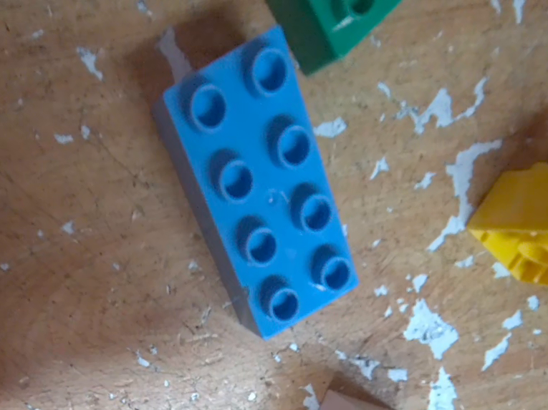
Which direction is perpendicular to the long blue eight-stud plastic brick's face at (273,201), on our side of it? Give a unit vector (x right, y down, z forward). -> (0.37, 0.01, -0.93)
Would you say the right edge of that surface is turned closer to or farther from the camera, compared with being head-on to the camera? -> farther from the camera
